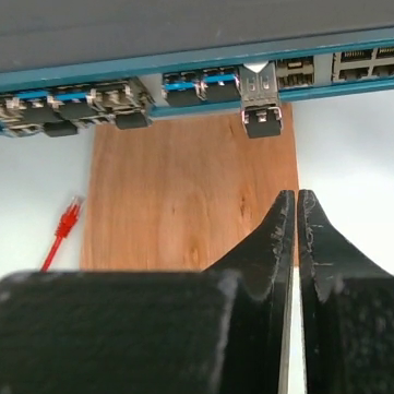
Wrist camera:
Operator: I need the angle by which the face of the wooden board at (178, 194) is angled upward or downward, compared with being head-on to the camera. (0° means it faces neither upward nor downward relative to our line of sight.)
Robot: up by 16 degrees
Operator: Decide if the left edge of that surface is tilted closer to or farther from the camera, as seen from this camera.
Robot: farther
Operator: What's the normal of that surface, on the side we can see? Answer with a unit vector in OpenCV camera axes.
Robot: x=-0.21, y=-0.27, z=-0.94
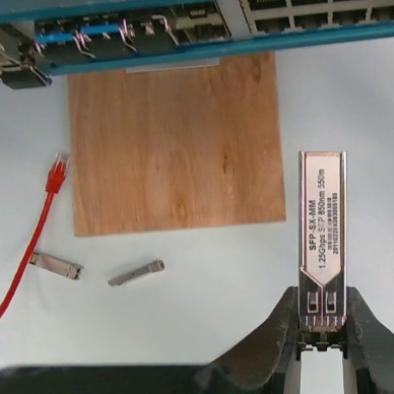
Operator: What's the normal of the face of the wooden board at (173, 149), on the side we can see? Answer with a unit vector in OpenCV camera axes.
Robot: x=-0.26, y=-0.15, z=-0.95
